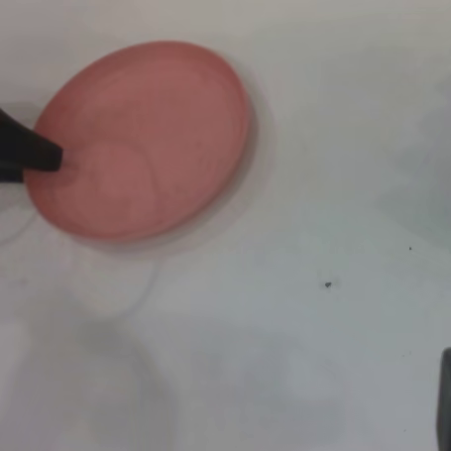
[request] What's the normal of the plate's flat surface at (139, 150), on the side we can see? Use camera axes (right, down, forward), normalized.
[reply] [-0.32, -0.44, -0.84]
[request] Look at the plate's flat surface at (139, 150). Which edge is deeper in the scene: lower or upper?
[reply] the upper edge
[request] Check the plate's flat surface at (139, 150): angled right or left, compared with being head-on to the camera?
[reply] left
